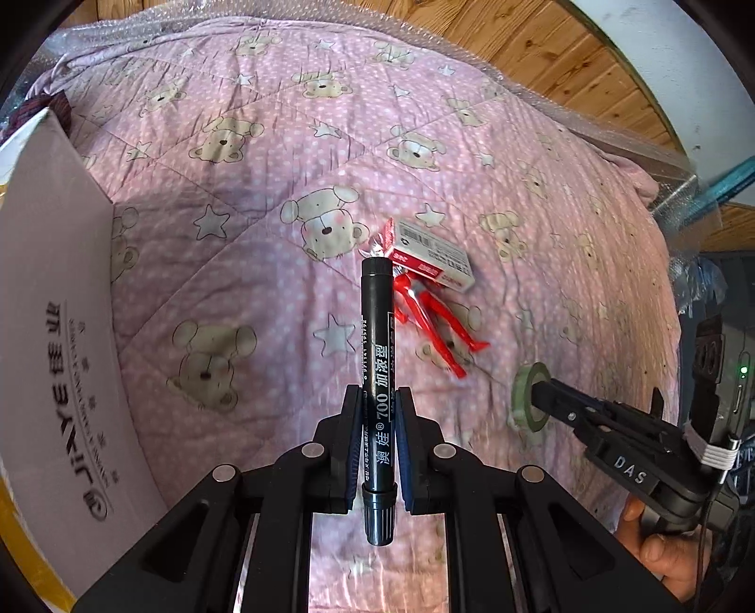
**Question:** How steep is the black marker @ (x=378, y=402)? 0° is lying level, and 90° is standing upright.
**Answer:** 2°

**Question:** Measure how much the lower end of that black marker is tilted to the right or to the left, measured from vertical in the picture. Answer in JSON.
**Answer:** {"direction": "right", "degrees": 1}

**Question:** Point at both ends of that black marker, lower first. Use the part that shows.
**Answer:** (x=382, y=545) and (x=375, y=257)

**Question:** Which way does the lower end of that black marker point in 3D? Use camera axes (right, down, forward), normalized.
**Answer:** [0.02, 0.98, -0.18]

